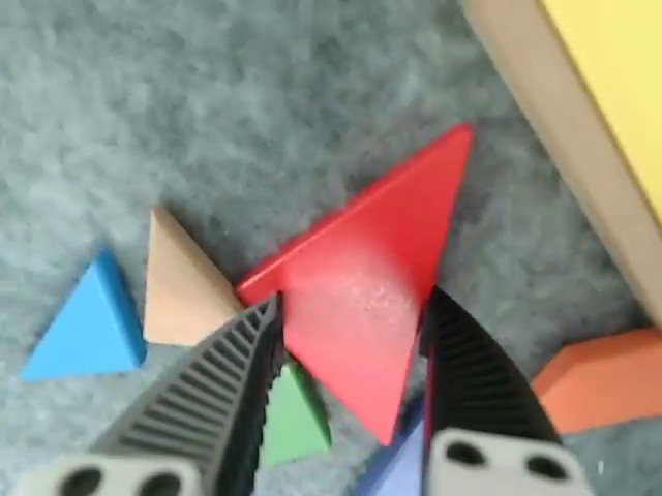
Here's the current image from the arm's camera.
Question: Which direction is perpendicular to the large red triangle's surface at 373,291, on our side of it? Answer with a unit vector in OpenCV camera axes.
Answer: (-0.02, 0.48, -0.88)

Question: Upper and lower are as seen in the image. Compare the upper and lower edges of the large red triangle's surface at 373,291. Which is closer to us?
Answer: the upper edge

